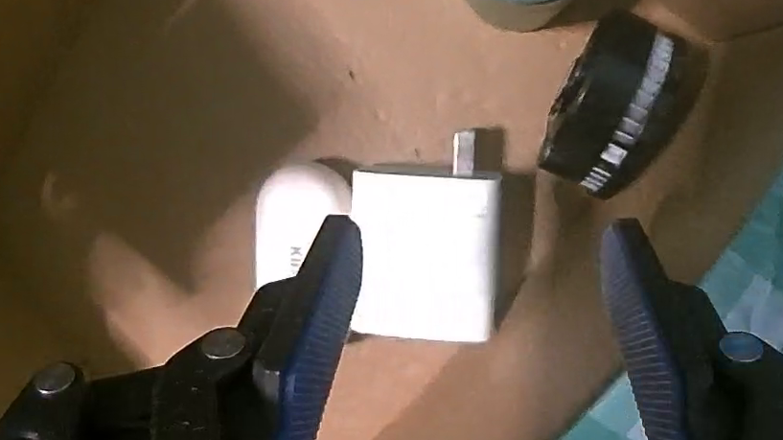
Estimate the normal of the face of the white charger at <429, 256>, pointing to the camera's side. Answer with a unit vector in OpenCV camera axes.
[-0.19, 0.16, -0.97]
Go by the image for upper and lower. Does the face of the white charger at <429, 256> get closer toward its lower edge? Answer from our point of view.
no
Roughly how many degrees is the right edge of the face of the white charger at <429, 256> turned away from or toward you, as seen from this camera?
7 degrees toward
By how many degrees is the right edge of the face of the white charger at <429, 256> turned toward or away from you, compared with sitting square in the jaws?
3 degrees toward
